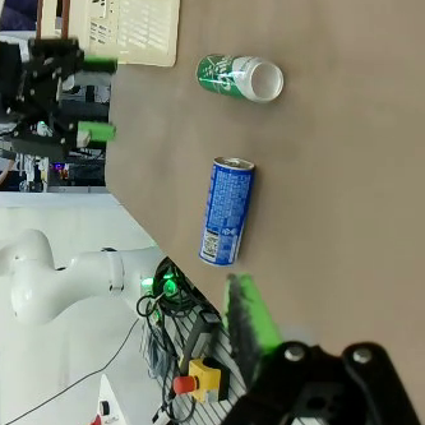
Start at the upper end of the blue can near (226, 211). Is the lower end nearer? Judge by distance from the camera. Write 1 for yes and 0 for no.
0

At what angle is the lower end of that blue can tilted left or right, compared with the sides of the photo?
11° left.

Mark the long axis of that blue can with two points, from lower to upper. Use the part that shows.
(215, 265) and (236, 158)

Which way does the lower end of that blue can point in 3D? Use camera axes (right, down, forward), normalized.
(-0.17, 0.93, 0.32)

